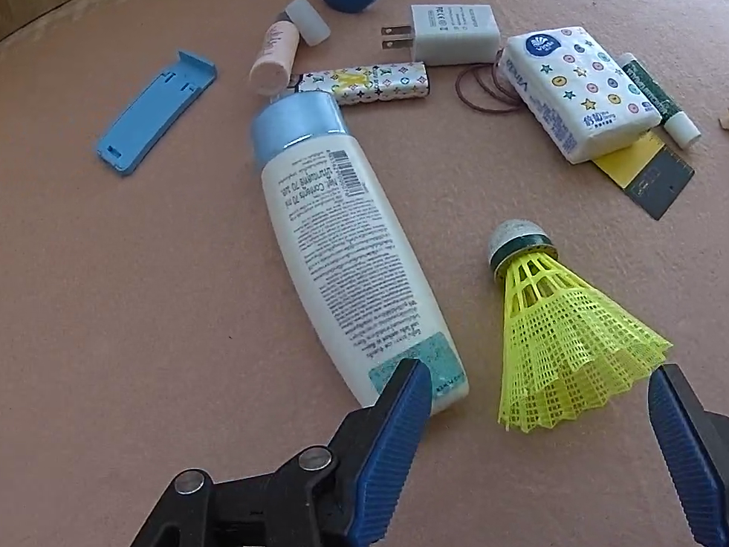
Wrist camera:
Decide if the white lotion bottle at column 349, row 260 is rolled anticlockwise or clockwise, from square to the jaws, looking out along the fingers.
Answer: Anticlockwise.
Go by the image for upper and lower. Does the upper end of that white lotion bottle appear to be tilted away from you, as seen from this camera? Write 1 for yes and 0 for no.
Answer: 1
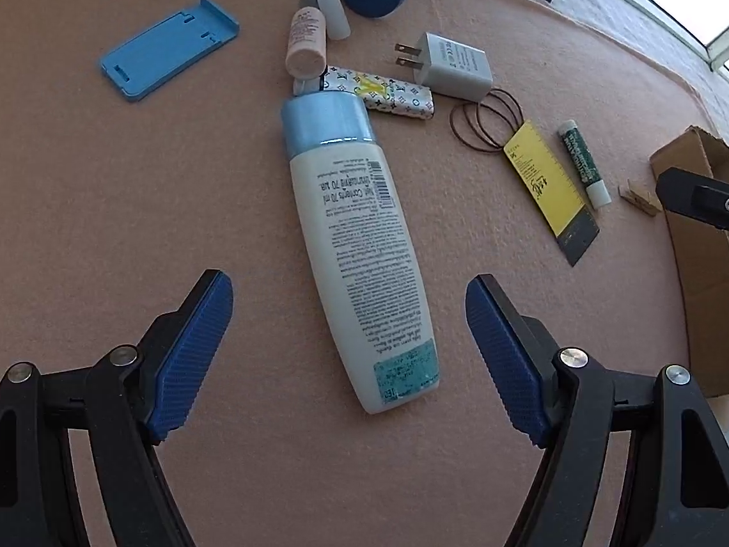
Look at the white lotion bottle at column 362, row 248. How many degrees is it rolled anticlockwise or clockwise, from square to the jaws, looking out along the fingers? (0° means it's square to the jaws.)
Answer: 18 degrees anticlockwise.
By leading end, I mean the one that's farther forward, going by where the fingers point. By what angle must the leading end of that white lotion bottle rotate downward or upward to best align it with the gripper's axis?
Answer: Turn it 56 degrees downward.
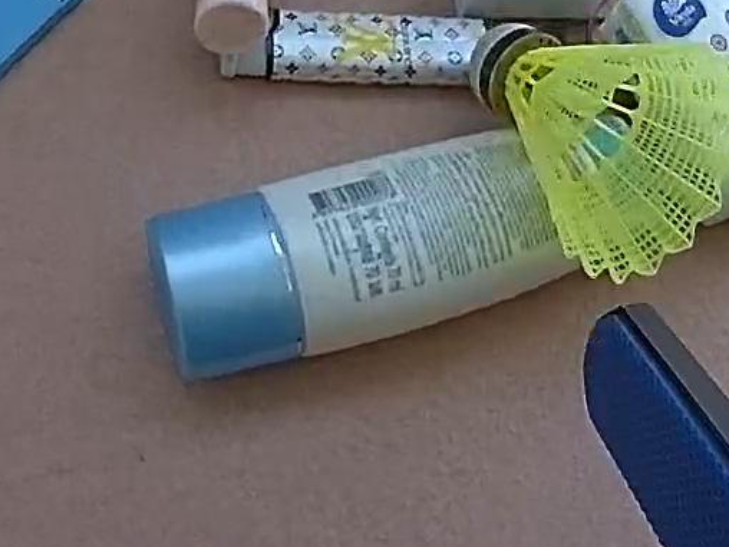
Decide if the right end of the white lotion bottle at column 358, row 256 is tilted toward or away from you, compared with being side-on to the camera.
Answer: Away from me.
